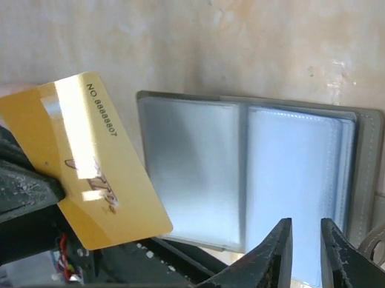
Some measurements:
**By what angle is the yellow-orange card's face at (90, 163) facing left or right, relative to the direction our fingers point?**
left by 2 degrees

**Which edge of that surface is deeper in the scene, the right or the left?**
left

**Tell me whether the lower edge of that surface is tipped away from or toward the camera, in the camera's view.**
away

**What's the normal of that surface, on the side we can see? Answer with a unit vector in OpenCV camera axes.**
x=-0.36, y=0.29, z=-0.89

